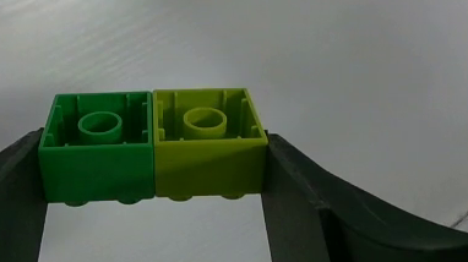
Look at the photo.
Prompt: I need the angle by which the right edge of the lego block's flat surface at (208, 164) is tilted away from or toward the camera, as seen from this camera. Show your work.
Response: Normal (right, down, forward): x=0.15, y=0.49, z=-0.86
Result: 7° away from the camera.

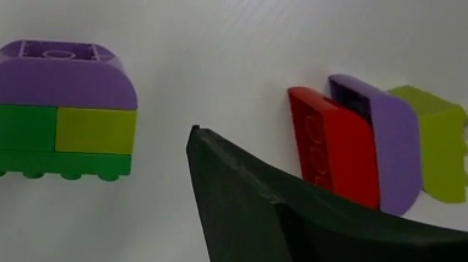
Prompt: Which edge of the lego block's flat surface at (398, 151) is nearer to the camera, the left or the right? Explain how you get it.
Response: Normal (right, down, forward): x=0.35, y=0.35, z=-0.87
Result: The left edge.

